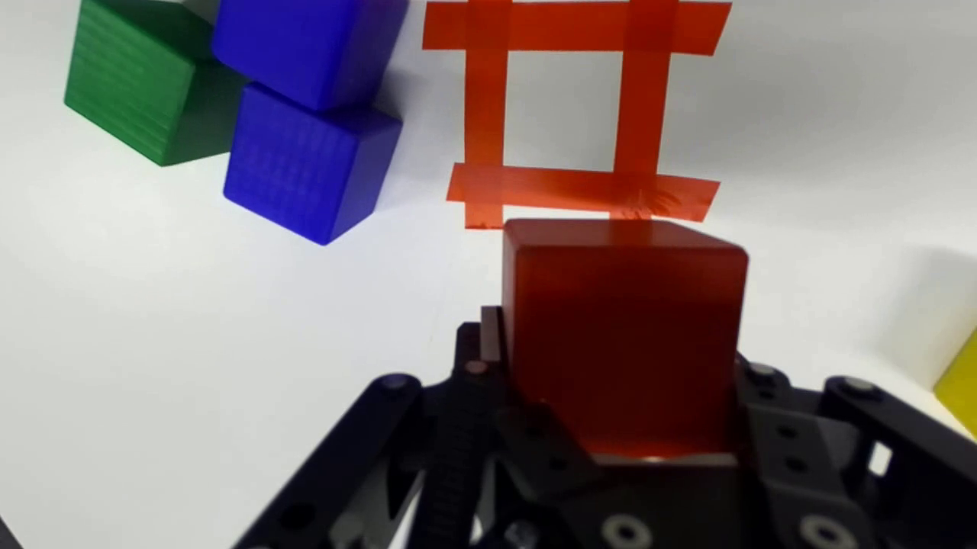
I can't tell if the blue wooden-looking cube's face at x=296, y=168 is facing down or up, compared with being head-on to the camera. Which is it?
Down
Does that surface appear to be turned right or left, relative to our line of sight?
Left
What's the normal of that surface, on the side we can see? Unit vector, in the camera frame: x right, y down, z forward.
[-0.21, 0.37, -0.90]
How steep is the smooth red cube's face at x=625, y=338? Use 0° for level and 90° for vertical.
15°
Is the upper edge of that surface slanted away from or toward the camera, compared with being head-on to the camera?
Toward the camera
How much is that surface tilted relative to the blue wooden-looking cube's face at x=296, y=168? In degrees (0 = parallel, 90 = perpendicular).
15°
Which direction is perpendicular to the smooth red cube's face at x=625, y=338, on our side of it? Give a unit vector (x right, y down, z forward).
[-0.01, 0.22, -0.98]
